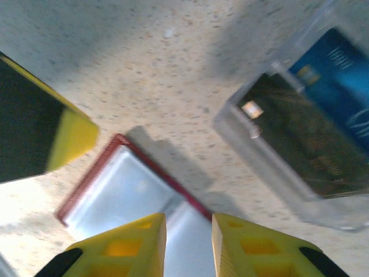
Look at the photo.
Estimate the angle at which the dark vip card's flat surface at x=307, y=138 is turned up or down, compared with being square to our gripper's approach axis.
16° down
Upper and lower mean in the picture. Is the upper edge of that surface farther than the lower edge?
No
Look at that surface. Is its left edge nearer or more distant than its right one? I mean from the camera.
More distant
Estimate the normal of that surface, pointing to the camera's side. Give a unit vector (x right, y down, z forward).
(-0.63, 0.53, -0.57)
